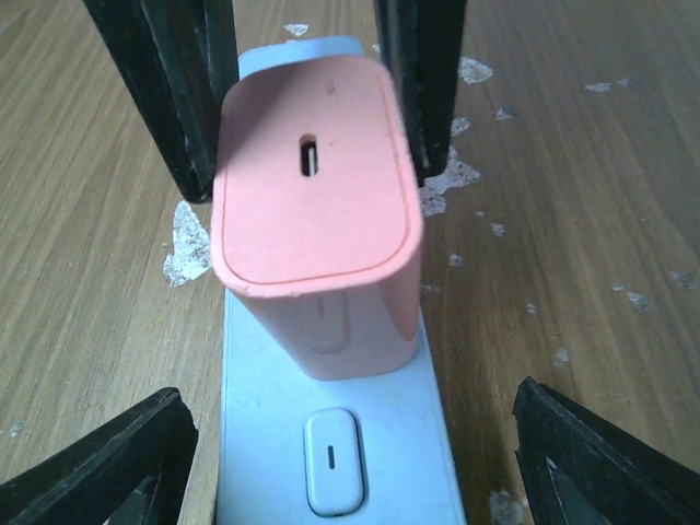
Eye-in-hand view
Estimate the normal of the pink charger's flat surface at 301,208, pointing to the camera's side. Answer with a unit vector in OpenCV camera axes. [-0.13, -0.48, -0.87]
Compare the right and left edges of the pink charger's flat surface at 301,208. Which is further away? Left.
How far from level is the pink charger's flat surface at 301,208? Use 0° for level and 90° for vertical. 3°.
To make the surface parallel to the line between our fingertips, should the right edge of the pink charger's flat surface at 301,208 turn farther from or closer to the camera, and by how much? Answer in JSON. {"turn": "farther", "degrees": 7}
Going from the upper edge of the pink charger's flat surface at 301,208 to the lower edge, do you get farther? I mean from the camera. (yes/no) No.
